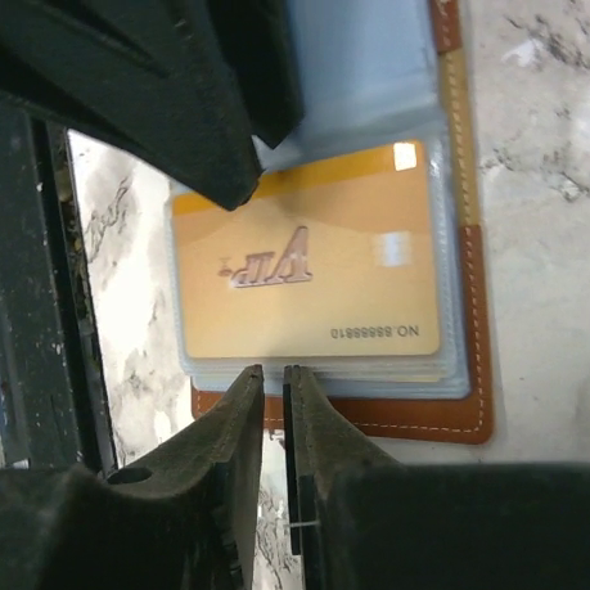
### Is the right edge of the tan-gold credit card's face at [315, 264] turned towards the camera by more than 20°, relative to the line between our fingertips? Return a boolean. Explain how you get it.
Normal (right, down, forward): x=-0.51, y=0.10, z=-0.85
Line between the fingertips: x=1.00, y=-0.02, z=-0.01
Result: true

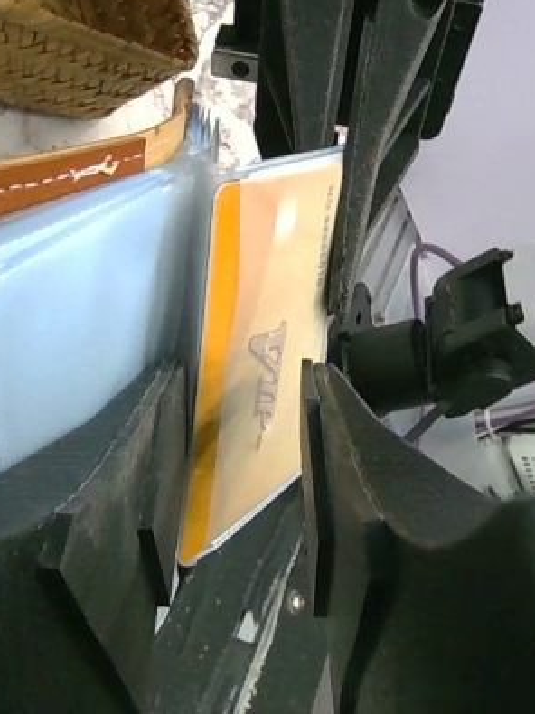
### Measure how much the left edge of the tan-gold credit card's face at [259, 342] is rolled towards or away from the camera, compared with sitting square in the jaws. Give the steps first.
Normal (right, down, forward): x=0.86, y=0.28, z=-0.43
Line between the fingertips: x=1.00, y=0.00, z=-0.01
Result: towards the camera by 60°

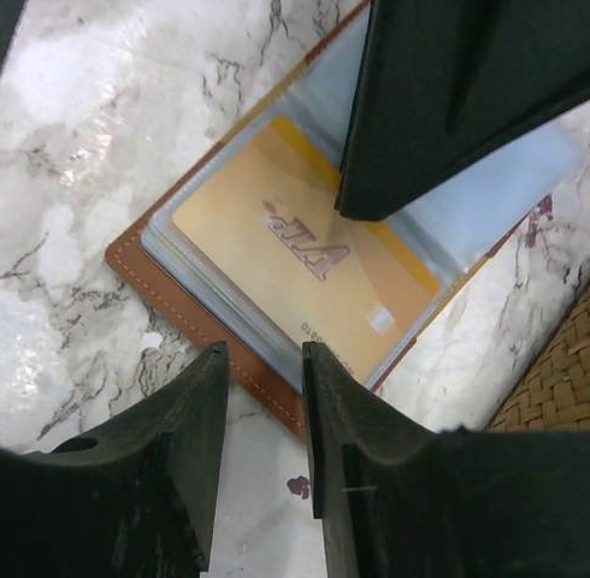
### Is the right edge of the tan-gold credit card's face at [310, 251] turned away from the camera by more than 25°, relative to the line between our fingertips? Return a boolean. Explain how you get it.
Normal (right, down, forward): x=0.27, y=-0.04, z=-0.96
Line between the fingertips: x=1.00, y=-0.02, z=0.01
Result: false

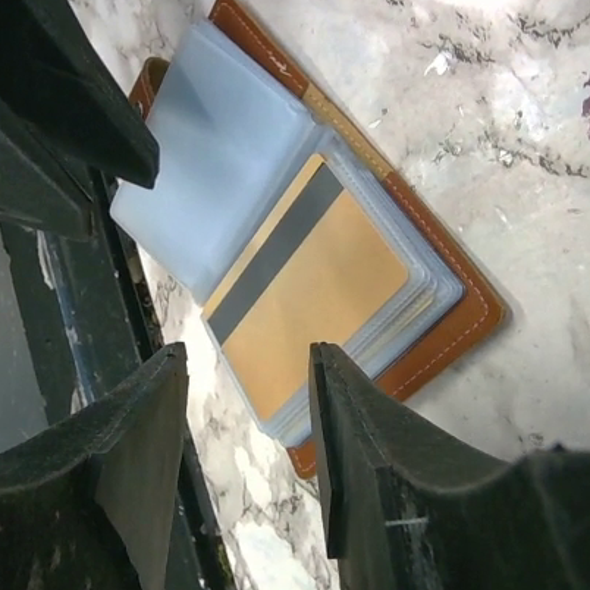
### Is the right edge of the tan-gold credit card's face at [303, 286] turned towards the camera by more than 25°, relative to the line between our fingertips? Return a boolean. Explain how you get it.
Normal (right, down, forward): x=-0.68, y=0.11, z=-0.72
Line between the fingertips: x=1.00, y=-0.02, z=0.03
Result: true

